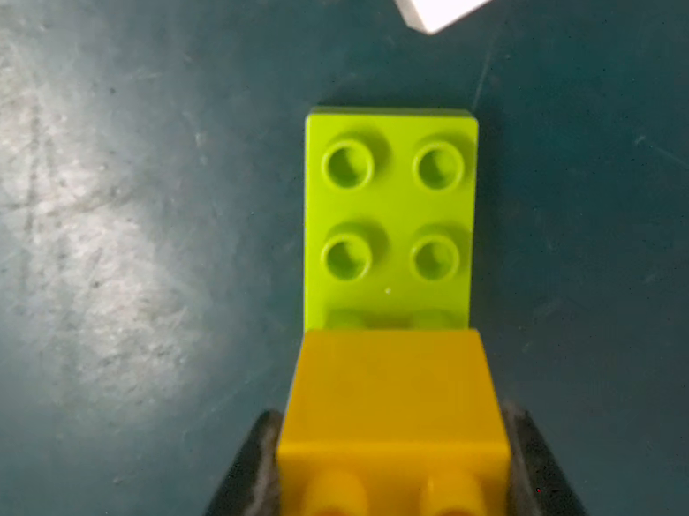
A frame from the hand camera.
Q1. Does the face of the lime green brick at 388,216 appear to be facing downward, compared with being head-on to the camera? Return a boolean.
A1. true

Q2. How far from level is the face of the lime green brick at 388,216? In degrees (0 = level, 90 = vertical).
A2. 3 degrees

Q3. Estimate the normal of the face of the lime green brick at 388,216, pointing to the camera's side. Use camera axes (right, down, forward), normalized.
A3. (-0.02, 0.31, -0.95)

